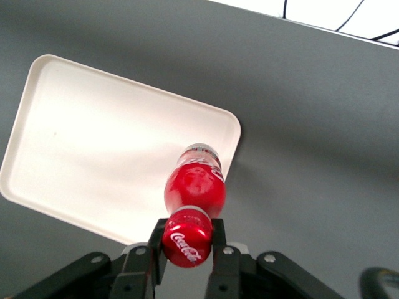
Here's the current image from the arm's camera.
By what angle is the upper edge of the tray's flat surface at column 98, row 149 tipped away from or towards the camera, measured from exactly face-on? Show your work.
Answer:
Normal (right, down, forward): [-0.07, 0.02, -1.00]
Result: Towards by 2 deg
